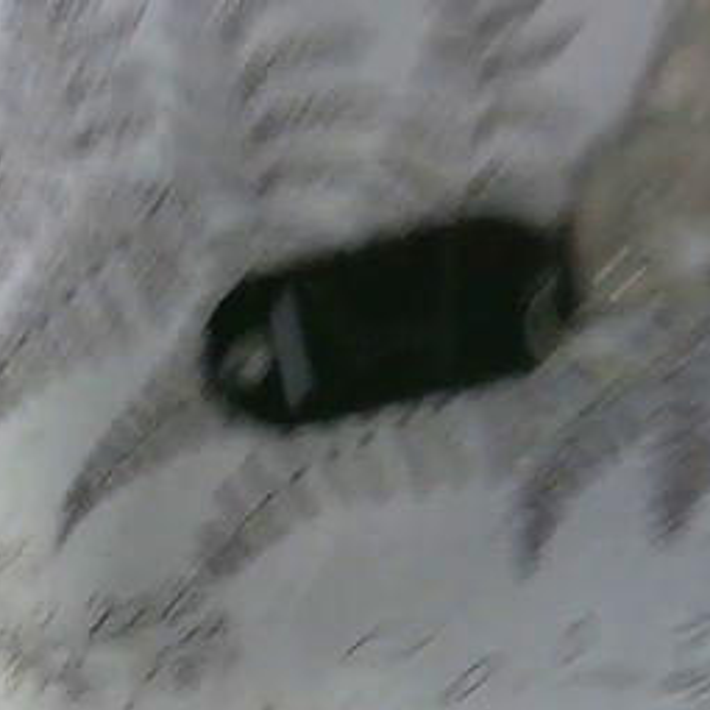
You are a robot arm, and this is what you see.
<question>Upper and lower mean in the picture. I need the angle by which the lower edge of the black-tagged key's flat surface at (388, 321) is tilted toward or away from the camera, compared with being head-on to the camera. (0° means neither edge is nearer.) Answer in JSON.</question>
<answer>{"direction": "away", "degrees": 3}</answer>
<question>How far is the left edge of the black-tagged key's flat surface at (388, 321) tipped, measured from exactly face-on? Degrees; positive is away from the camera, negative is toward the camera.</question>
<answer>-5</answer>
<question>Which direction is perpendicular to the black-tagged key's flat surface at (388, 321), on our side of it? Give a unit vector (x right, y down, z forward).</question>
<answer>x=0.05, y=0.07, z=-1.00</answer>
